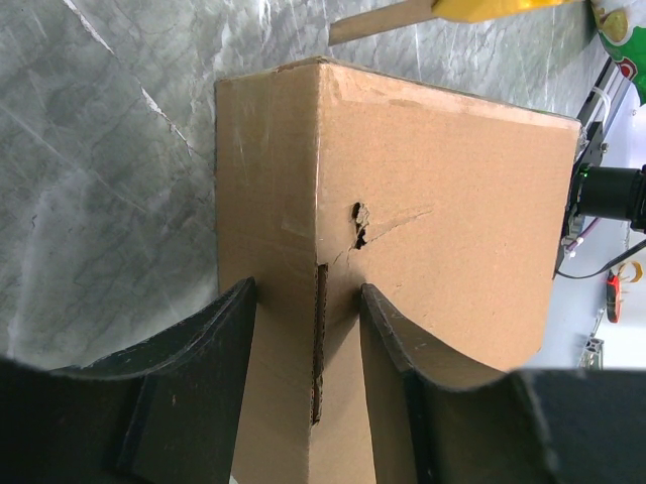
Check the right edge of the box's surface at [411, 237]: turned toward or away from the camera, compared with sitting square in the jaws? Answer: Away from the camera
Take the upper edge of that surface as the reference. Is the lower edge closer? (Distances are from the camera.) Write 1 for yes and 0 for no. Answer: 0
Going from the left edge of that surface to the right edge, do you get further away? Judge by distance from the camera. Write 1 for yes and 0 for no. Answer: 1
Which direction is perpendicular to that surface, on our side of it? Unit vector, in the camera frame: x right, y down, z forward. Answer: [0.68, 0.19, -0.71]
